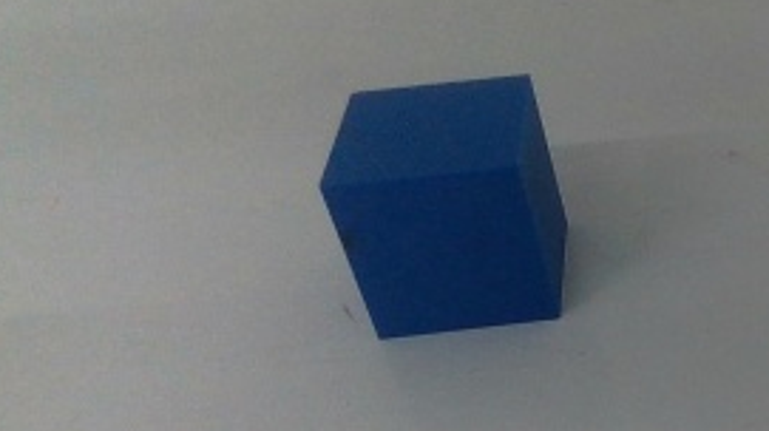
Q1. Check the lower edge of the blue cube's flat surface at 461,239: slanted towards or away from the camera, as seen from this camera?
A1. Away.

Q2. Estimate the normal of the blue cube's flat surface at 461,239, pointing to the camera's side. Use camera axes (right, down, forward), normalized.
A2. [-0.12, 0.57, -0.81]

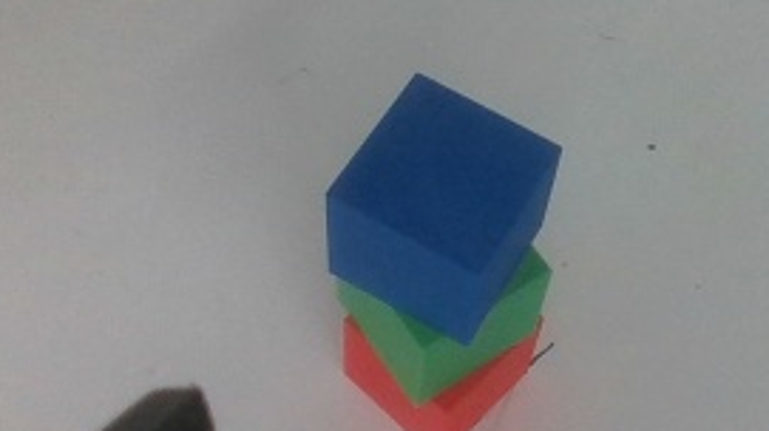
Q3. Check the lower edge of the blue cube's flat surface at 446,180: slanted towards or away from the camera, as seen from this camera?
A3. Towards.

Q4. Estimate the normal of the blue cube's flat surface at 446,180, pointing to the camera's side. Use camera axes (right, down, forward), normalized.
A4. [0.01, -0.44, -0.90]

